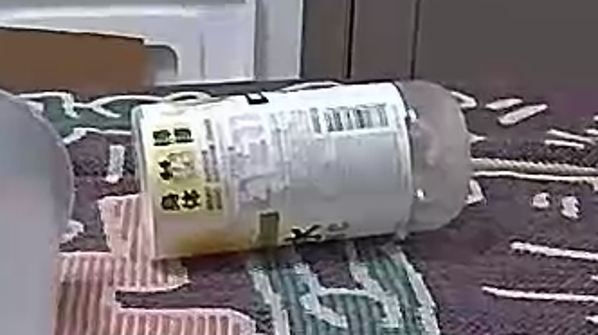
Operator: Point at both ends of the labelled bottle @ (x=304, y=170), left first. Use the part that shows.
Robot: (x=139, y=186) and (x=470, y=158)
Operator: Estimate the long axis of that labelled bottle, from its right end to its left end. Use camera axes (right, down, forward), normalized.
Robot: x=-0.98, y=0.08, z=-0.20
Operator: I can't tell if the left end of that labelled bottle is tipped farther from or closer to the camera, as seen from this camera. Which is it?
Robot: Closer to the camera
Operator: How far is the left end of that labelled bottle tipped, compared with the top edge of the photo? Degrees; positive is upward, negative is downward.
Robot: -5
